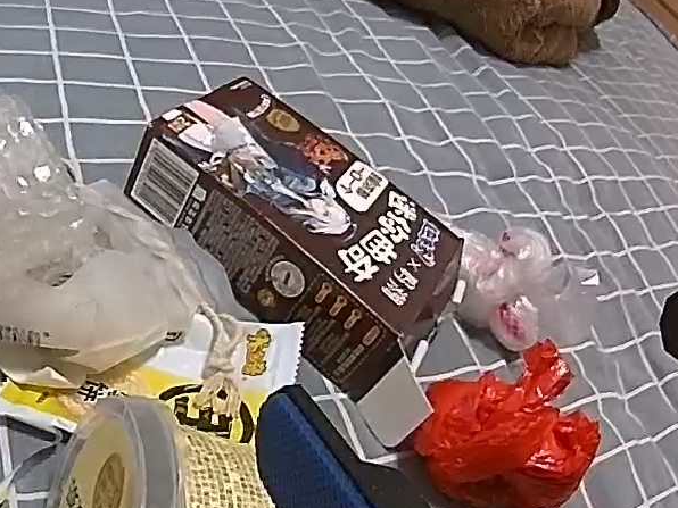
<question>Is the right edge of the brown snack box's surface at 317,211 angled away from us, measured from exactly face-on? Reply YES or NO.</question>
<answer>YES</answer>
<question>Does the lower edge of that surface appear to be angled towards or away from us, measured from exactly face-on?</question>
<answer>Towards us.</answer>
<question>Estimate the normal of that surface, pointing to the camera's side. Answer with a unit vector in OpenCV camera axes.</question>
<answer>(0.45, -0.62, -0.65)</answer>
